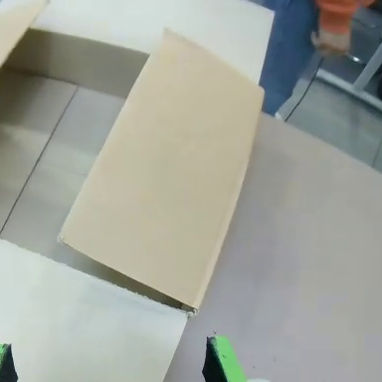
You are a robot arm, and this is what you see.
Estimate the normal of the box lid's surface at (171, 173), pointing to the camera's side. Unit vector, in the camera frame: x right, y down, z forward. (0.42, -0.28, -0.86)
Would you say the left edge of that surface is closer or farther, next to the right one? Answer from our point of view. closer
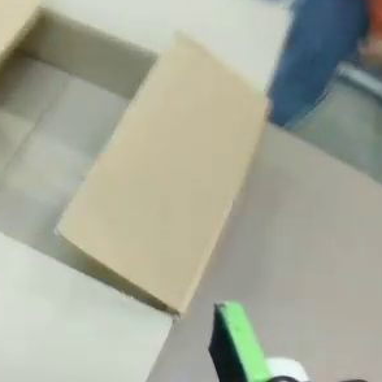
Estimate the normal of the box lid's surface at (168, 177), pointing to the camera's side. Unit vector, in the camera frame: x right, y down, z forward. (0.49, -0.27, -0.83)
